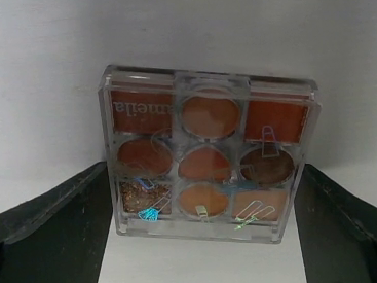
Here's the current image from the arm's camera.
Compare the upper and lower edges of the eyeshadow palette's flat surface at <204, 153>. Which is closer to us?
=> the upper edge
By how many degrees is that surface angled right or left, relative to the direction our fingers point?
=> 0 degrees
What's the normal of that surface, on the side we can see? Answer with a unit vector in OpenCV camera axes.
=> x=-0.07, y=0.62, z=-0.78
